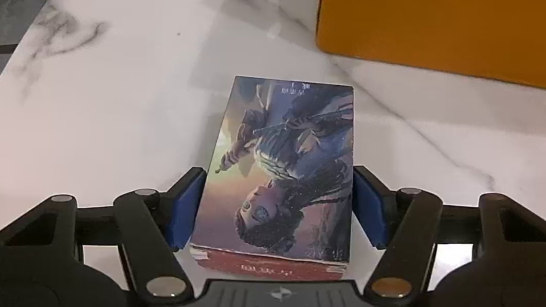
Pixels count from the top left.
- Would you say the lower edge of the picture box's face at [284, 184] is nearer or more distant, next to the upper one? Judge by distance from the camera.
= nearer
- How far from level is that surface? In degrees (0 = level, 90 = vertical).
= 2°
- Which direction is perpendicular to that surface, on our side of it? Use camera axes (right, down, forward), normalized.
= [-0.01, -0.55, -0.84]
